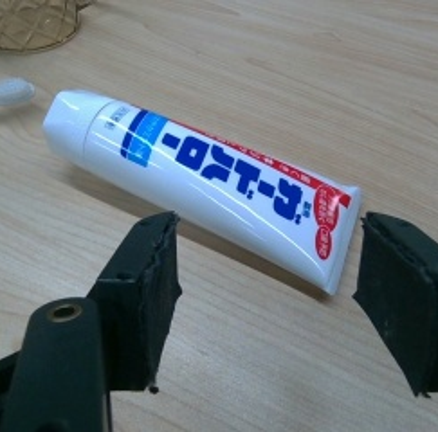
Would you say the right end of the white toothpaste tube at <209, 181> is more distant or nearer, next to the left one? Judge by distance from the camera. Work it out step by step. Ends: right <356, 249>; left <50, 106>
Axis, left to right (right, down, forward): [0.90, 0.43, -0.12]
Result: nearer
